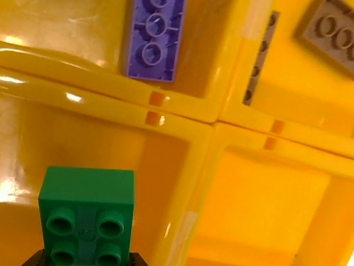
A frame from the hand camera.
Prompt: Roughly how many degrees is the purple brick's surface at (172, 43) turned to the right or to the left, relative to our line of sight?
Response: 8 deg to the right

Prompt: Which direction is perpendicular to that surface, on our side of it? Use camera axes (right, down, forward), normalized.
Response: (0.15, 0.02, -0.99)

